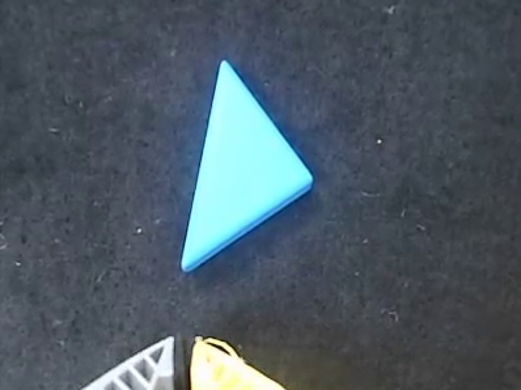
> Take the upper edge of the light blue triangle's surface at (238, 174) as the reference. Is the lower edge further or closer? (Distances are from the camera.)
closer
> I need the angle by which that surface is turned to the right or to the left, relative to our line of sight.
left by 3°
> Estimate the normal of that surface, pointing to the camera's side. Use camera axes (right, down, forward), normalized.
x=-0.02, y=-0.20, z=-0.98
